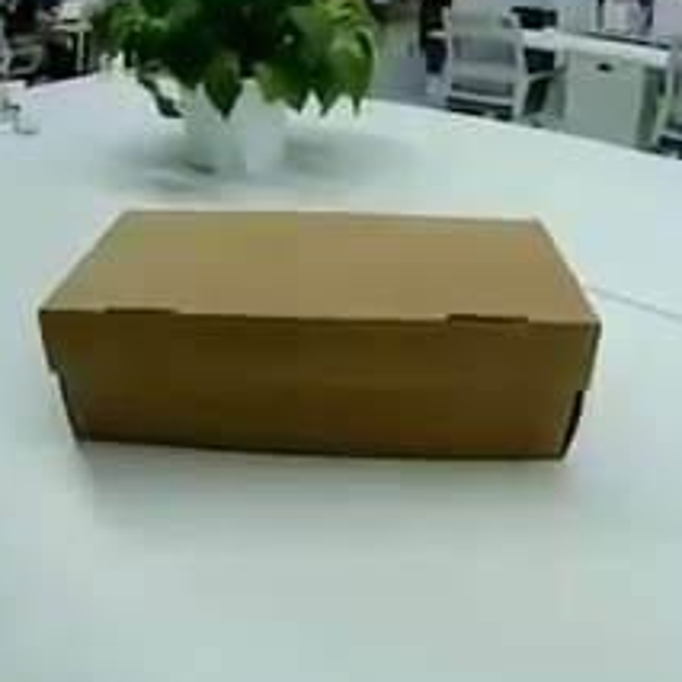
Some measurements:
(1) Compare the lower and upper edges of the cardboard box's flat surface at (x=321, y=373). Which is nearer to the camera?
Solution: the upper edge
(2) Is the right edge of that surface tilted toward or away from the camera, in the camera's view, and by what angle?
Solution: toward the camera by 5°
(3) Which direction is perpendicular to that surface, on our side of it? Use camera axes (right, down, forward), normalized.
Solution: [-0.05, 0.54, -0.84]
